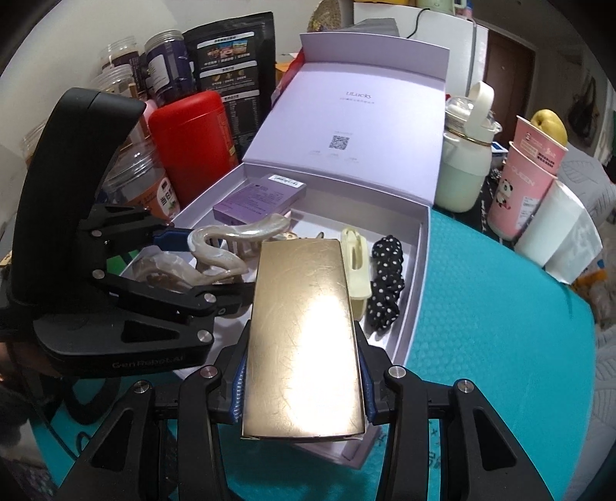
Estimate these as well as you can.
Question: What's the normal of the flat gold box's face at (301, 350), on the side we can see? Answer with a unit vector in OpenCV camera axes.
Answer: x=-0.04, y=-0.66, z=-0.75

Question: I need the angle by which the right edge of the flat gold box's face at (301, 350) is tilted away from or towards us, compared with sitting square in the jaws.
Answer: Towards us by 3°.

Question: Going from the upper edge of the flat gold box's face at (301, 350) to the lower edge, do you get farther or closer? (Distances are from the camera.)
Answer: Closer.

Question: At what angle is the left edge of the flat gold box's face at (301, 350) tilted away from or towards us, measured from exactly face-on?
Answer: Away from us by 4°.

